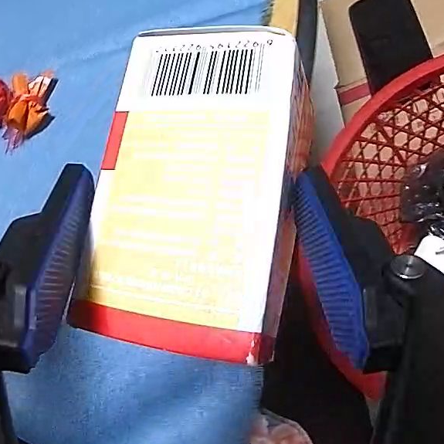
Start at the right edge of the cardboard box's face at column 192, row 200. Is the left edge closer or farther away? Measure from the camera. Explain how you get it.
Normal (right, down, forward): x=-0.20, y=-0.14, z=-0.97
Result: Farther away
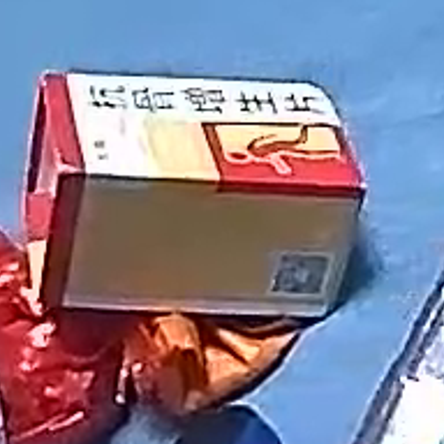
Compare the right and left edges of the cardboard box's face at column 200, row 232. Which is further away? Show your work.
Normal (right, down, forward): x=0.16, y=0.64, z=-0.75
Result: The right edge
